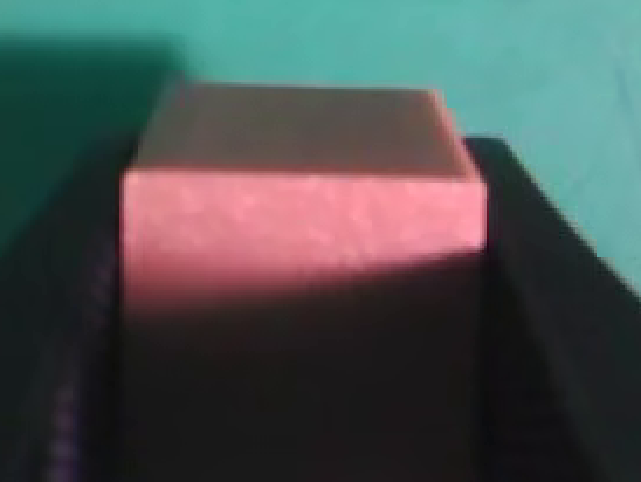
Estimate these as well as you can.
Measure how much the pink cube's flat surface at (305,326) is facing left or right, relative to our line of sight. Right by 1 degree
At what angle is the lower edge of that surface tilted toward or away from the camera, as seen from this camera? Away by 26 degrees
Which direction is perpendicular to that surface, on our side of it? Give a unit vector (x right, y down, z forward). (0.02, 0.38, -0.92)
